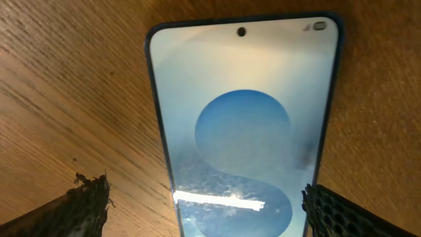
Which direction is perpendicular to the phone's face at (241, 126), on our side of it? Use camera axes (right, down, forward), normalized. [-0.04, 0.41, -0.91]
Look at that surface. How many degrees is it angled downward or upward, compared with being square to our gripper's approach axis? 2 deg up
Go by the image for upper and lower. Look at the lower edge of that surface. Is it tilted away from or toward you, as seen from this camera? away
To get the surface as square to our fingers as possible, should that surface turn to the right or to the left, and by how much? turn it 2 deg right
